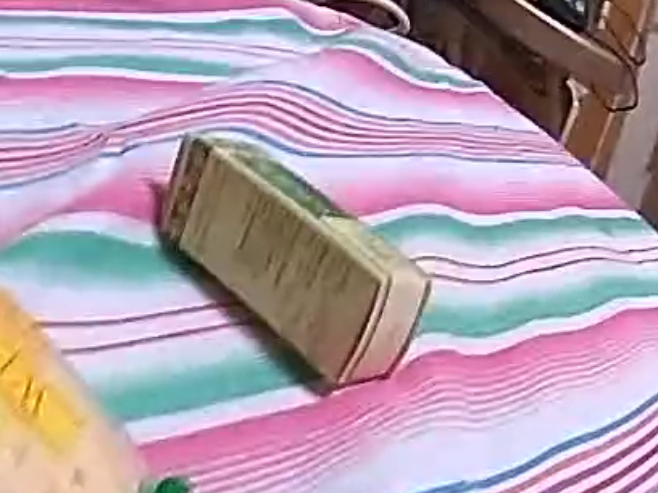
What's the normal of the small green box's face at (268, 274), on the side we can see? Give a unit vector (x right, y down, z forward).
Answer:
x=-0.48, y=-0.04, z=-0.87
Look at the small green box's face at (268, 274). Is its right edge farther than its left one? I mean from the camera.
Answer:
No.
